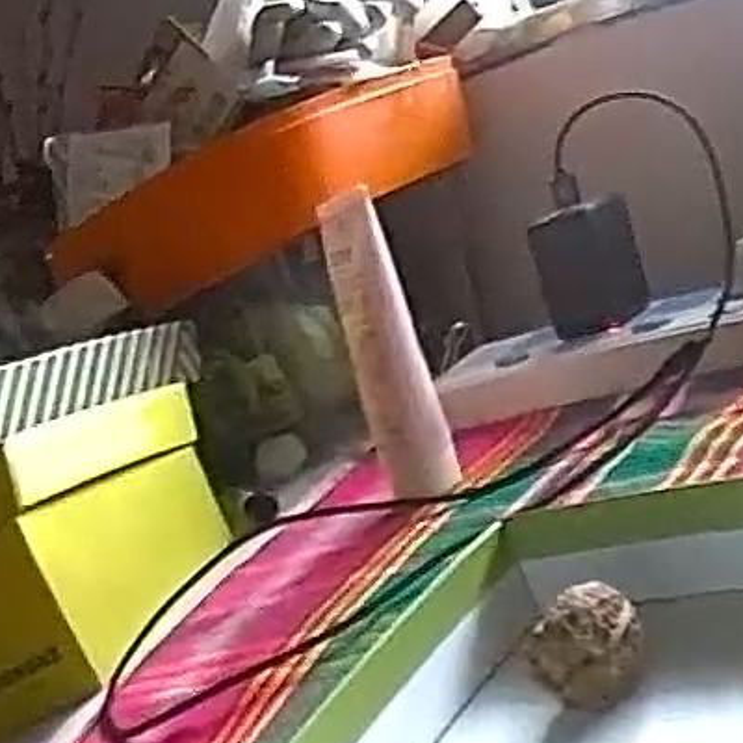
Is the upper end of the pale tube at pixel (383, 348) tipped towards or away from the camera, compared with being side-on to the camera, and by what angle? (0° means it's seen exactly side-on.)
6 degrees towards the camera
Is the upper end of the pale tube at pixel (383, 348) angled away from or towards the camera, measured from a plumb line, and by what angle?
2 degrees away from the camera
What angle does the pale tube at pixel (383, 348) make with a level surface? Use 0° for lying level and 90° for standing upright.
86 degrees
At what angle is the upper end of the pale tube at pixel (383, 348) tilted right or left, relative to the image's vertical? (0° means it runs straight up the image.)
16 degrees left
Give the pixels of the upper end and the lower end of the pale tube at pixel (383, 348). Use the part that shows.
(342, 191) and (432, 504)
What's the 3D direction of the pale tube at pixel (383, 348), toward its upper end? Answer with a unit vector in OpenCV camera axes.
[-0.35, -0.93, -0.11]
